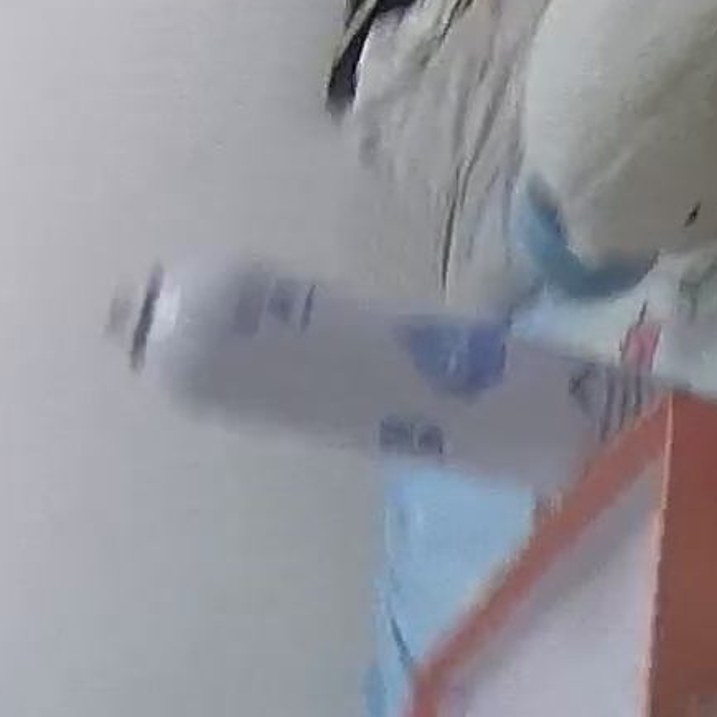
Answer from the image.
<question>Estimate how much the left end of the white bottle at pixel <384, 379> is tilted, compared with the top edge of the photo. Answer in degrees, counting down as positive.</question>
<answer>-12</answer>
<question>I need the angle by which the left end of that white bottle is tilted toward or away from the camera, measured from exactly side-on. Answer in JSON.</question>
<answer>{"direction": "toward", "degrees": 5}</answer>
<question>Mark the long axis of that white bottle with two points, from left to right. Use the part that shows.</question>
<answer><107, 323> and <664, 444></answer>
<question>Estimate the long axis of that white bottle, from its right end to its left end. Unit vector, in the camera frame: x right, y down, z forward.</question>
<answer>(-0.97, -0.23, -0.06)</answer>
